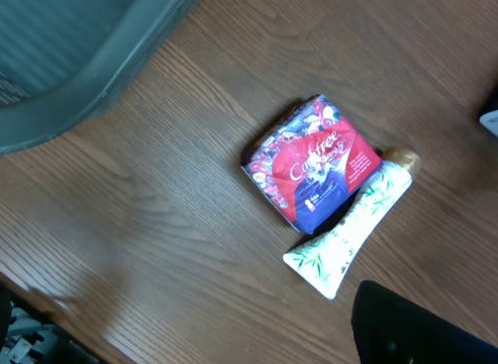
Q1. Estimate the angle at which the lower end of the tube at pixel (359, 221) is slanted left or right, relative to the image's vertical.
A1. 38° left

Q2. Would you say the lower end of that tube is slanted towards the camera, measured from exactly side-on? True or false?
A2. true

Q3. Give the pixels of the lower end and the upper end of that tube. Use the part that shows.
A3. (309, 284) and (413, 152)

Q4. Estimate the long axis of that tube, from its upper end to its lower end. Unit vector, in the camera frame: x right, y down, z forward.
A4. x=-0.62, y=0.77, z=-0.18

